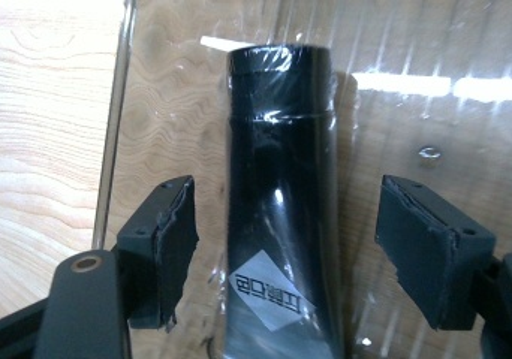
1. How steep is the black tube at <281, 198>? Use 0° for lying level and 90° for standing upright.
7°
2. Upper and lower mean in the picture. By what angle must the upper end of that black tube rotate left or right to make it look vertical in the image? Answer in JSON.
{"turn": "right", "degrees": 2}
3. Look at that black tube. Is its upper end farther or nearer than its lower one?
nearer
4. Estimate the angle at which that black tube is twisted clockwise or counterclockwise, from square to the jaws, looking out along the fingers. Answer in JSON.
{"direction": "counterclockwise", "degrees": 3}
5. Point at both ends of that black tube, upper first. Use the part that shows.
<277, 46> and <286, 358>
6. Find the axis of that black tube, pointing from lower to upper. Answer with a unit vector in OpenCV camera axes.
[-0.04, -0.98, -0.20]
